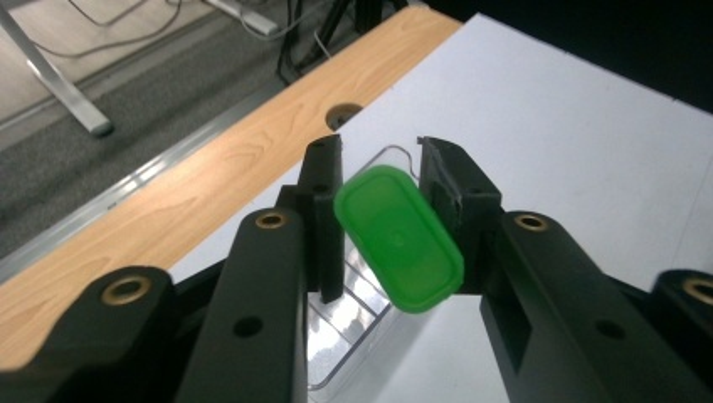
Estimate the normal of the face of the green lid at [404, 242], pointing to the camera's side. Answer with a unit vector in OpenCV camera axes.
x=-0.08, y=-0.08, z=-0.99
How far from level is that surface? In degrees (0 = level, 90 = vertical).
29°
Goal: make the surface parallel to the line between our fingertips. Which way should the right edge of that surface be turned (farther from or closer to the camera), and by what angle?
turn it farther from the camera by 4°
